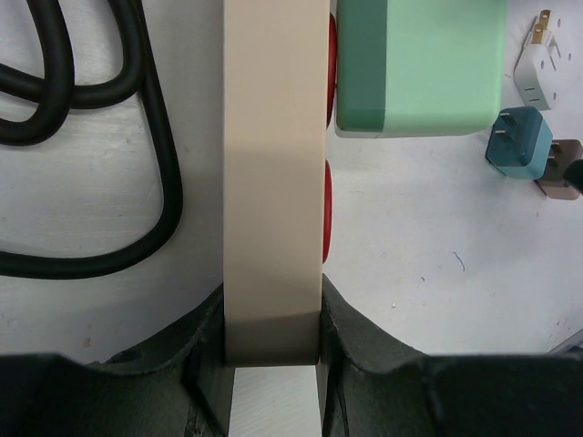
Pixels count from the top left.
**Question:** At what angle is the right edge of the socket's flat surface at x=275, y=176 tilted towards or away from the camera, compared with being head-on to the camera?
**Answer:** 0 degrees

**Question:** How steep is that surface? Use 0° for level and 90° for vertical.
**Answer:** 32 degrees

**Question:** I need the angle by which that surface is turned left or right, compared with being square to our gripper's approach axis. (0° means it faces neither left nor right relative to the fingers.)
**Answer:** right by 4 degrees

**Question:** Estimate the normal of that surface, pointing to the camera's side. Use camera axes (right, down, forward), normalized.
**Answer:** (0.05, 0.15, -0.99)

